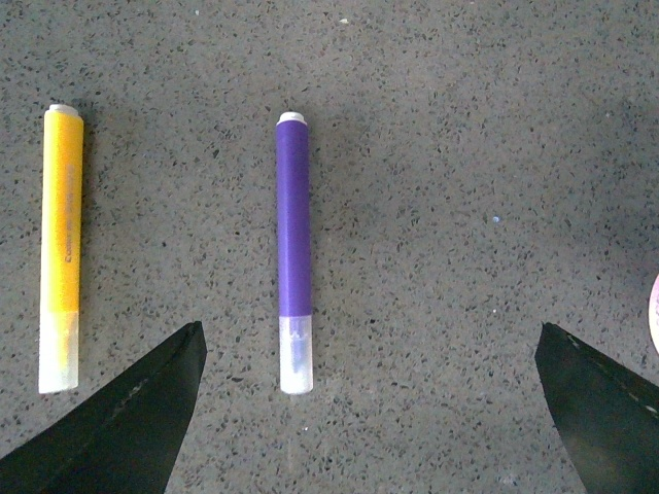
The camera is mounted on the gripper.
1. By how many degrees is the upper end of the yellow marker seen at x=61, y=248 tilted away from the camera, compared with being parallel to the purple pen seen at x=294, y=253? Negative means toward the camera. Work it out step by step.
Ends: upper x=63, y=105; lower x=60, y=391
Axis, lower to upper (right, down, forward): (-0.03, -1.00, 0.08)
Other ends: upper x=290, y=112; lower x=298, y=393
Other axis, lower to upper: (-0.03, -0.99, 0.11)
Result: -1
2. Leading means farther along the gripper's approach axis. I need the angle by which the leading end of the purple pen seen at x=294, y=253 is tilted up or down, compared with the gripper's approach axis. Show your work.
Ends: upper x=290, y=112; lower x=298, y=393
Axis, lower to upper (right, down, forward): (-0.03, -0.99, 0.11)
Fingers: (0.00, -0.49, 0.87)
Result: 55 deg up
